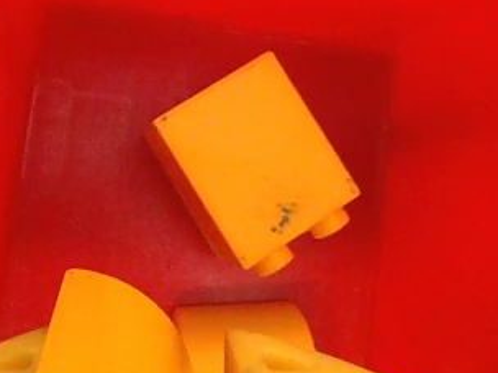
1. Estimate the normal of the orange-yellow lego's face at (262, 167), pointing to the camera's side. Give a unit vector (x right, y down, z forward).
(0.22, -0.02, -0.98)
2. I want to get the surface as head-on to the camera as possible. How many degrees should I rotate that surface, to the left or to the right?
turn it left by 14°
